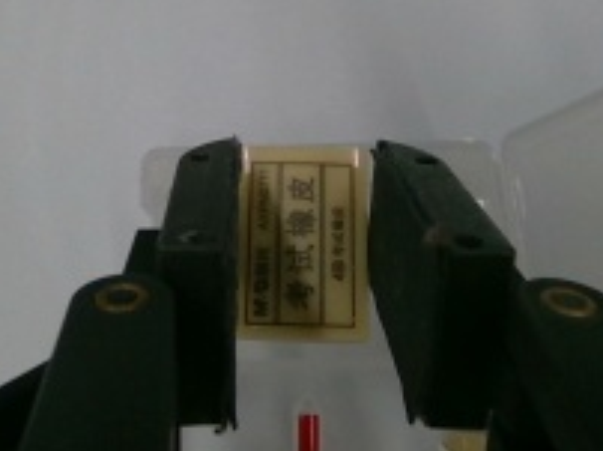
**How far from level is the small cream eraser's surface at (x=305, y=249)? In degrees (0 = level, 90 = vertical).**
18°

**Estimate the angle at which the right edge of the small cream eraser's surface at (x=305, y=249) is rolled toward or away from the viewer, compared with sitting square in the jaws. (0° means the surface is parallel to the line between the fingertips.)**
0°

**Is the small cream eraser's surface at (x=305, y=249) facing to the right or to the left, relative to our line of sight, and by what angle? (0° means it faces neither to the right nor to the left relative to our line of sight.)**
6° right

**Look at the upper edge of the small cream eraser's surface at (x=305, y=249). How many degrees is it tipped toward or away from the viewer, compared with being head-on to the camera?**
6° toward

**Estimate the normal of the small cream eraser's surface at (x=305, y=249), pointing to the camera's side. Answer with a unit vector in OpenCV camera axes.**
x=0.10, y=0.06, z=-0.99

